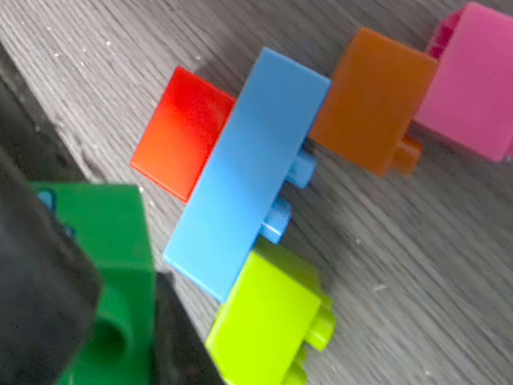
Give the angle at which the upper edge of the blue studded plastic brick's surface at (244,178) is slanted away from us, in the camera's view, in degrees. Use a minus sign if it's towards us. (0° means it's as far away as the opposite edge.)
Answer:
-5
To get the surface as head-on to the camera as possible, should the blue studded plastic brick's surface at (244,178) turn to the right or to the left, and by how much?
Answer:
turn it 7 deg to the right
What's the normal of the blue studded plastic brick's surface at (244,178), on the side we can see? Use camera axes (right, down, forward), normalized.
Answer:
(-0.10, 0.10, -0.99)
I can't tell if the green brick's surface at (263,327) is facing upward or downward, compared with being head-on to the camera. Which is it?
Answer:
downward
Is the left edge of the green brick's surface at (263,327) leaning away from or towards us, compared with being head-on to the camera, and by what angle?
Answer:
2 deg away from us
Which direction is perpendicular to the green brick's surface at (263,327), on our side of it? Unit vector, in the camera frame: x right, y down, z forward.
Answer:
(-0.03, 0.16, -0.99)
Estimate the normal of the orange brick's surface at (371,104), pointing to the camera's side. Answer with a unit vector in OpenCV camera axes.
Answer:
(-0.10, 0.13, -0.99)
